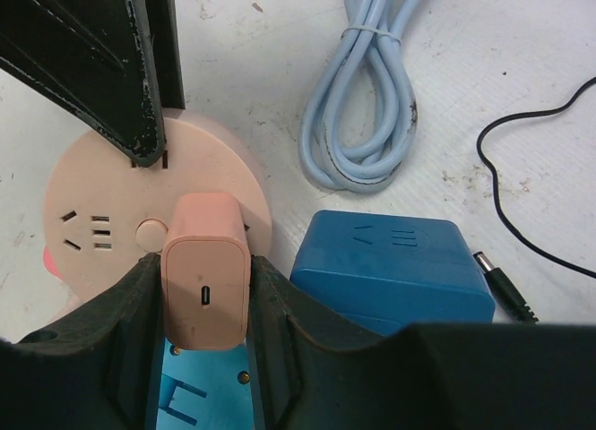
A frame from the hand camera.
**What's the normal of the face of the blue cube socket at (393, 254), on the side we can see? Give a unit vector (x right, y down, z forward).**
[0.02, -0.93, -0.38]

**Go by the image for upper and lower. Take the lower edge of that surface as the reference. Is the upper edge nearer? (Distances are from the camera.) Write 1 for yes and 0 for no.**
0

